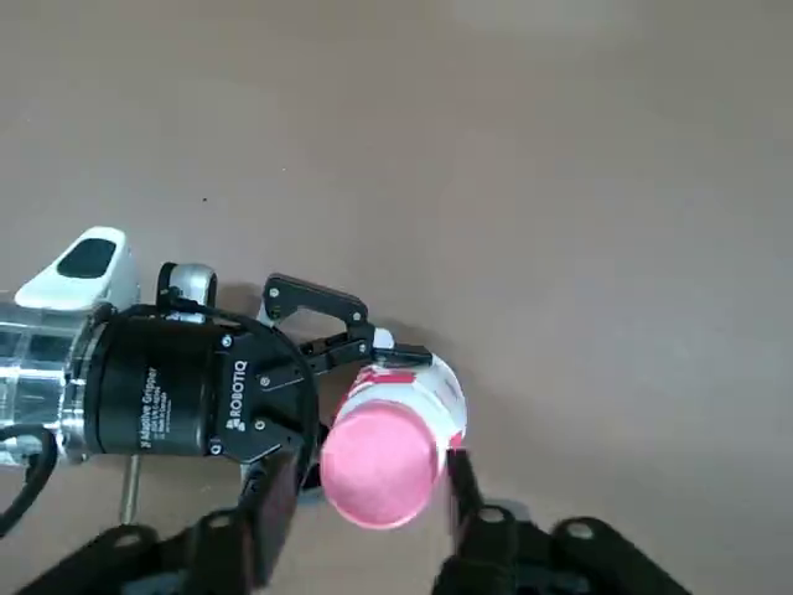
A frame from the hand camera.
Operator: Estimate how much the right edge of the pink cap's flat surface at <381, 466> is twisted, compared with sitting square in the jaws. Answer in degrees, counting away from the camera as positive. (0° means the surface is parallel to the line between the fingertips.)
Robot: -3
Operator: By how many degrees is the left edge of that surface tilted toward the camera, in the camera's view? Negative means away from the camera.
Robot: -5
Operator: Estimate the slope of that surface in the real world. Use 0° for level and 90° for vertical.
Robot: 2°.
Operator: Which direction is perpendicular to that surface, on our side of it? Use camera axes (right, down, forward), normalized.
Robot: x=-0.06, y=-0.17, z=-0.98
